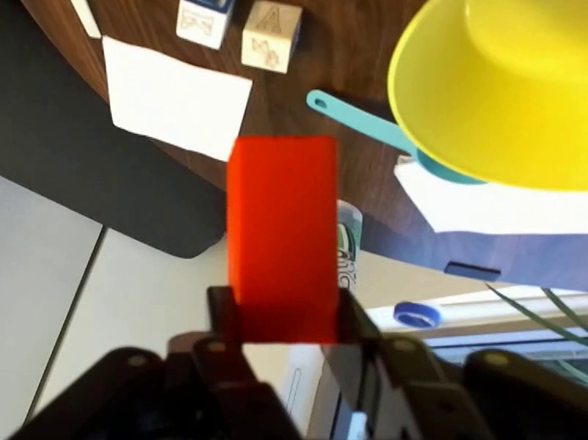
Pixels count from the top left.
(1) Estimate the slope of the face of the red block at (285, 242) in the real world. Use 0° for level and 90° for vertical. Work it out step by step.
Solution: Normal (right, down, forward): x=0.14, y=-0.22, z=-0.97
Up: x=-0.26, y=0.87, z=-0.42
Result: 80 degrees
